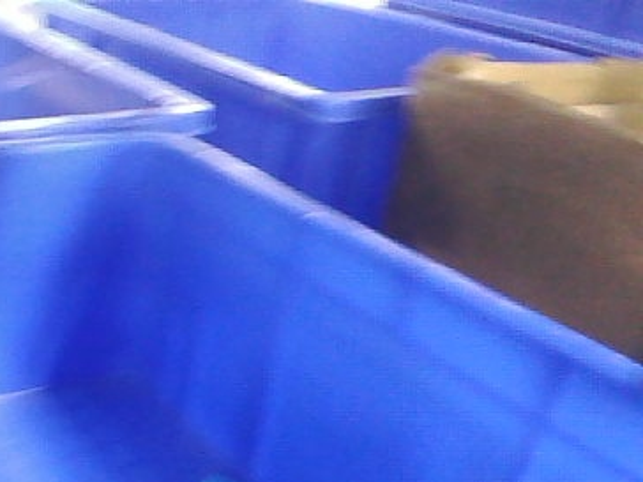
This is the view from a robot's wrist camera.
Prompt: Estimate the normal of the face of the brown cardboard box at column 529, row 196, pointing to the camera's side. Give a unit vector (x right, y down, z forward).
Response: (-0.82, 0.01, -0.57)

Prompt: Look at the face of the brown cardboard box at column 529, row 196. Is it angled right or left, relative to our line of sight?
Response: Left.

